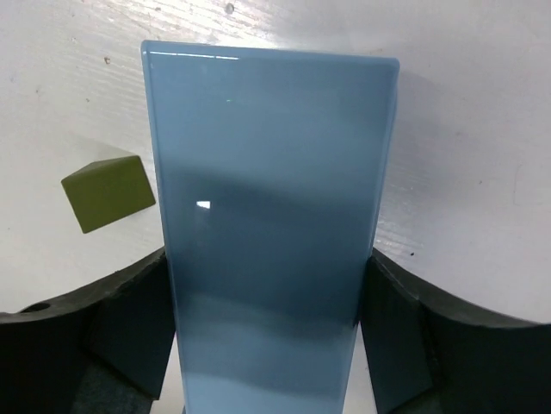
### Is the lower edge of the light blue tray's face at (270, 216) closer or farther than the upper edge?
Farther

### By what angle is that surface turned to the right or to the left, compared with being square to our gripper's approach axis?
0°

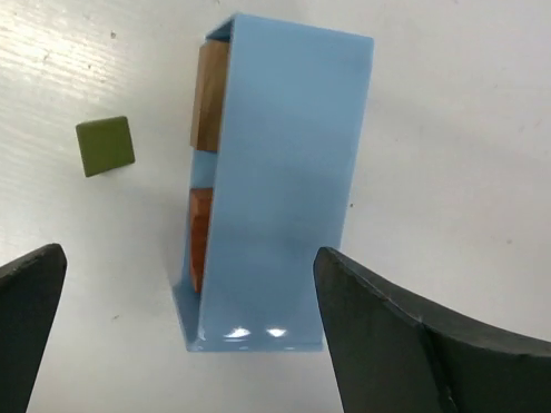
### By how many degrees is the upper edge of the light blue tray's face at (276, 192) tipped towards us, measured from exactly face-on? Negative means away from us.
12

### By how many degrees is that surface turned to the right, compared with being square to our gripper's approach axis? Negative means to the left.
13

